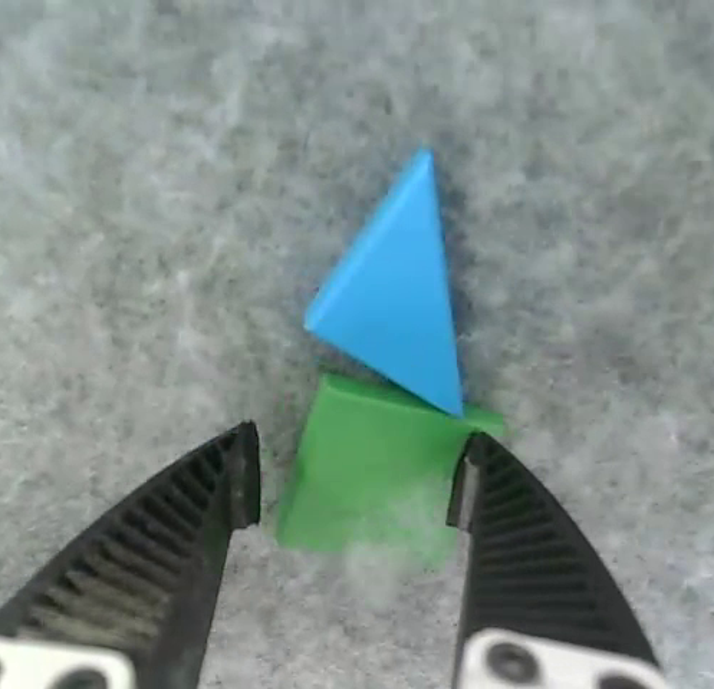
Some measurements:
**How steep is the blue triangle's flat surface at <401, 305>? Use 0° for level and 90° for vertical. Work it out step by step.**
Normal (right, down, forward): x=0.11, y=0.42, z=-0.90
Up: x=0.06, y=0.44, z=-0.90
Result: 3°

